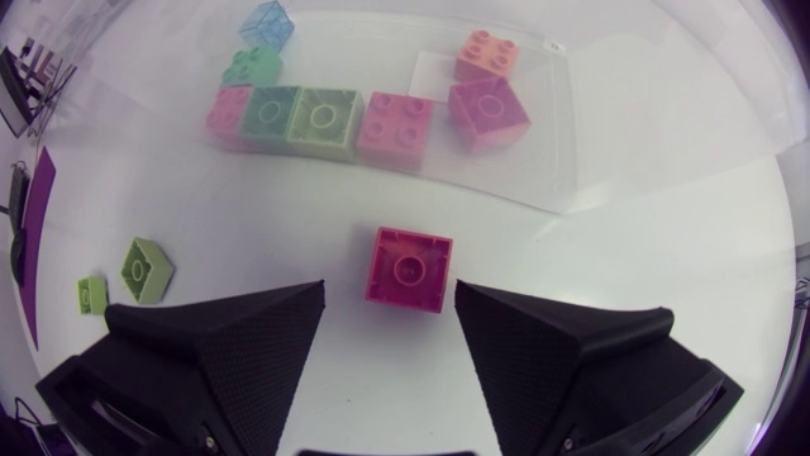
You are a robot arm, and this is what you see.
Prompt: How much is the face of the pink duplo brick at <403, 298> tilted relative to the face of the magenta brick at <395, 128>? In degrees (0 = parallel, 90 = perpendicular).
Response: 6°

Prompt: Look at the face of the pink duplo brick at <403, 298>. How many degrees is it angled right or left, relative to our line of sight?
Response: 2° left

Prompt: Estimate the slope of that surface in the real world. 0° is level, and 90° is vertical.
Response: 1°

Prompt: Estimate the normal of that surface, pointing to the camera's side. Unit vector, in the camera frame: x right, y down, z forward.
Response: (-0.04, -0.17, -0.98)

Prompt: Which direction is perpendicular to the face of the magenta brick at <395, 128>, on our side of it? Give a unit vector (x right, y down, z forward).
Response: (-0.01, -0.07, -1.00)

